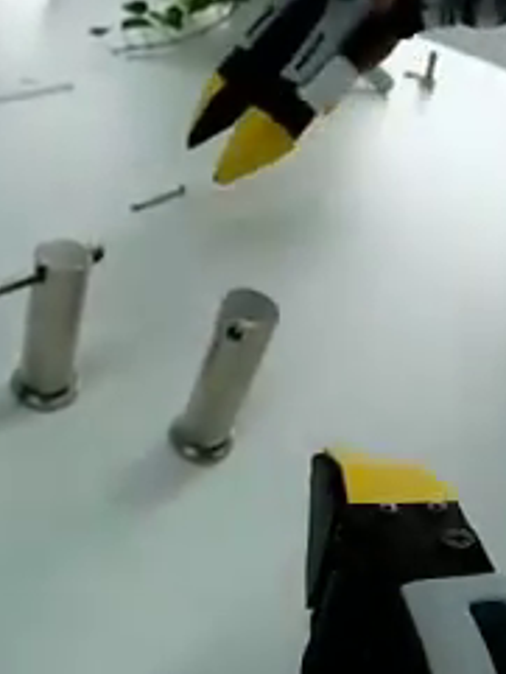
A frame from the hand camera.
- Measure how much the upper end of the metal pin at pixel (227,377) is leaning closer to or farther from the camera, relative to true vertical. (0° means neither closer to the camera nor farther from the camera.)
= 1° closer to the camera.
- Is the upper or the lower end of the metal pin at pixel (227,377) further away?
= The lower end.
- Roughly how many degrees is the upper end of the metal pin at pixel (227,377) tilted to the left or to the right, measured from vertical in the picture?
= 22° to the right.
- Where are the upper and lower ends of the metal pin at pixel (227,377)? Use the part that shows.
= (259,292) and (190,460)
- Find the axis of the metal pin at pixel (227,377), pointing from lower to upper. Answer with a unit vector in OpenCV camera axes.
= x=0.29, y=-0.75, z=-0.59
